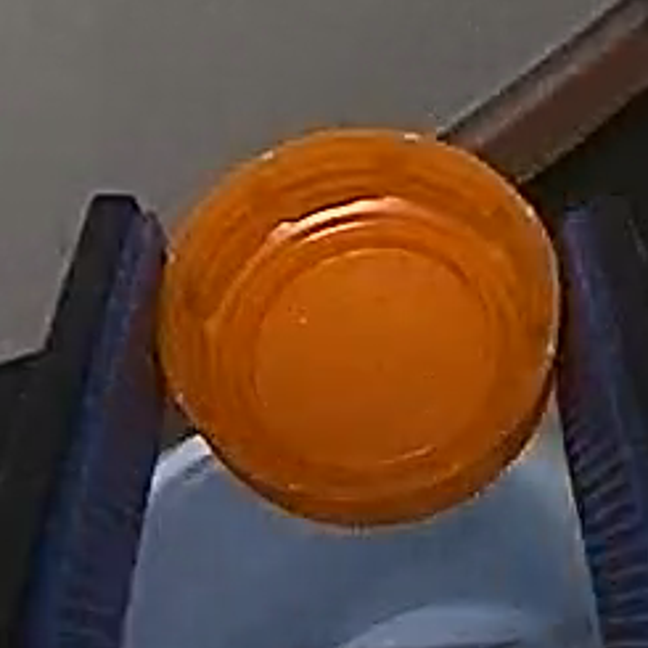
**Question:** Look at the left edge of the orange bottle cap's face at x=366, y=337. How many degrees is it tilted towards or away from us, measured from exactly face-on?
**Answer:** 0°

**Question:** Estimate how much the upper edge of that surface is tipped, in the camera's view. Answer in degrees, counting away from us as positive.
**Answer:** 2

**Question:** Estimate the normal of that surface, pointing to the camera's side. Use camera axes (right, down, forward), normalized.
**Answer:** [-0.02, -0.04, -1.00]

